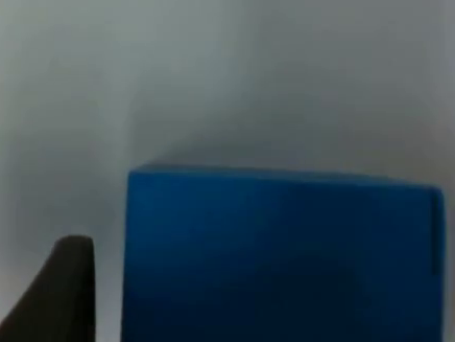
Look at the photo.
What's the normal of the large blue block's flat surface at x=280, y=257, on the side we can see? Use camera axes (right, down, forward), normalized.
x=0.07, y=-0.05, z=-1.00

